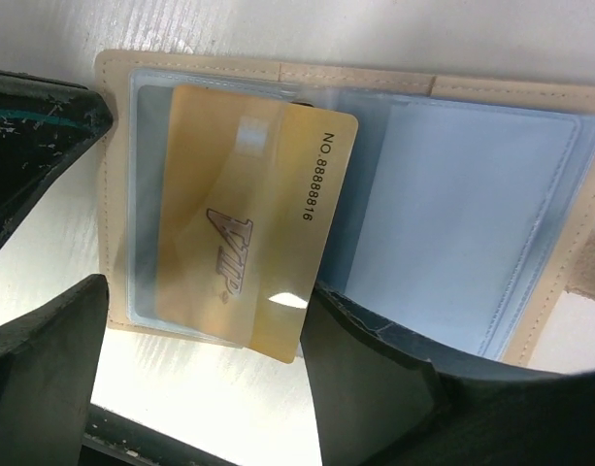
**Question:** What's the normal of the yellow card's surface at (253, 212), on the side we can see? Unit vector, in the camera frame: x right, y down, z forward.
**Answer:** [-0.09, 0.31, -0.95]

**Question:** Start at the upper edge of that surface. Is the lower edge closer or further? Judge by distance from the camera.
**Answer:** further

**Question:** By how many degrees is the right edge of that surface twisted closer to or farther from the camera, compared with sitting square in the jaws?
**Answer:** 17° closer

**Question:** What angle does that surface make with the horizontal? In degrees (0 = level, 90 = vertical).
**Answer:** 9°

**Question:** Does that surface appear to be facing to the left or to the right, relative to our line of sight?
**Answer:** left

